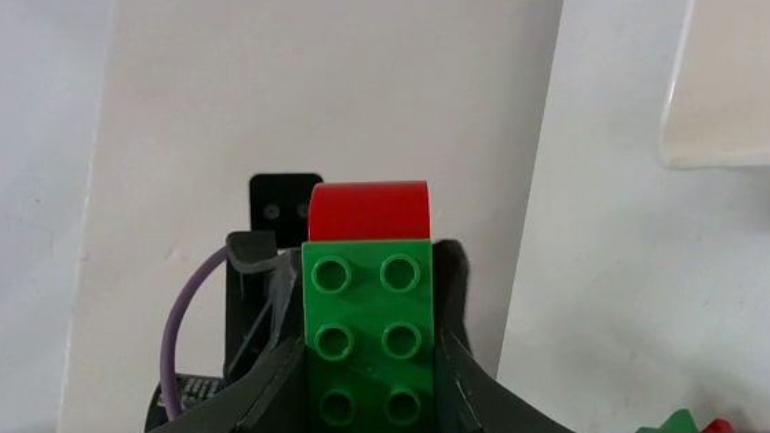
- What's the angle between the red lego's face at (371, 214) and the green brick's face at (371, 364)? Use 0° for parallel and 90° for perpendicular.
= 30 deg.
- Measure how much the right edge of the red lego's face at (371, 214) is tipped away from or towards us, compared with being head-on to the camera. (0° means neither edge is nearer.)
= 1 deg towards.
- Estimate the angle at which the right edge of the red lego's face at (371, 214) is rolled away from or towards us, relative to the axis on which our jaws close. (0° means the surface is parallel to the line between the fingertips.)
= 2 deg away.
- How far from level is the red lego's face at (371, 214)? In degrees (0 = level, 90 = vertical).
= 80 deg.
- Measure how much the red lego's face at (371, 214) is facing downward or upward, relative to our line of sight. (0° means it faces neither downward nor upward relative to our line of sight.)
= 35 deg up.
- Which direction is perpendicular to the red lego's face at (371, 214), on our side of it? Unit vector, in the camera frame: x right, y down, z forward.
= (0.01, -0.56, -0.83)
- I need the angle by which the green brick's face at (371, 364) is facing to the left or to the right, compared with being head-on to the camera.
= 4 deg left.
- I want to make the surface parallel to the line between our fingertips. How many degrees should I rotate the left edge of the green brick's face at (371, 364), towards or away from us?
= Turn it 2 deg towards us.
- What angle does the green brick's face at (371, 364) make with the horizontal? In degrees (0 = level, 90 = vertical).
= 80 deg.
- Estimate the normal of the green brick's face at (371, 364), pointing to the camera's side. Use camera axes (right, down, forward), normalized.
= (-0.05, -0.08, -1.00)
